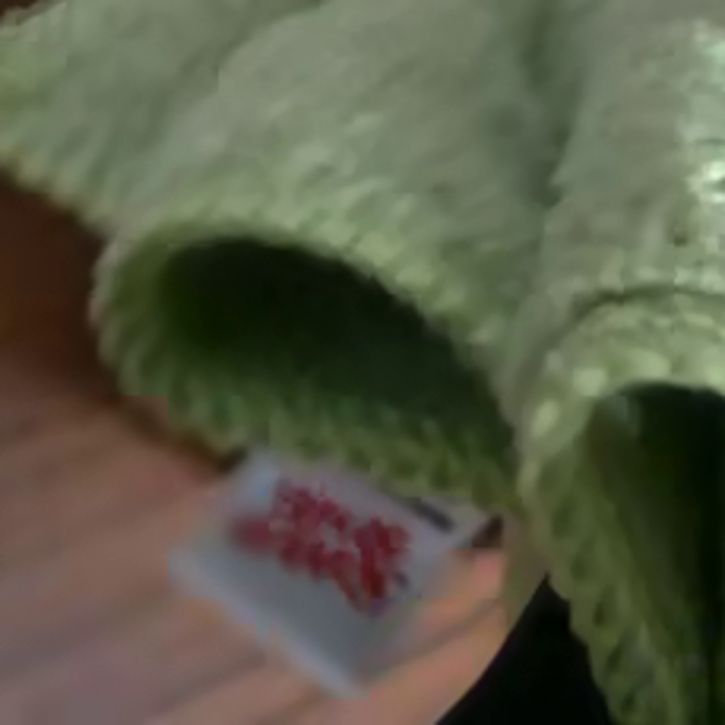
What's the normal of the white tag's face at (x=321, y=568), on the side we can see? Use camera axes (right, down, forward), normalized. (0.48, 0.04, -0.88)
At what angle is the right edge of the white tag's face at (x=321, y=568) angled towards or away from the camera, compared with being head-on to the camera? 28° away from the camera
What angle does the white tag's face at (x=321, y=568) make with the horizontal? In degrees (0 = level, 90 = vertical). 1°
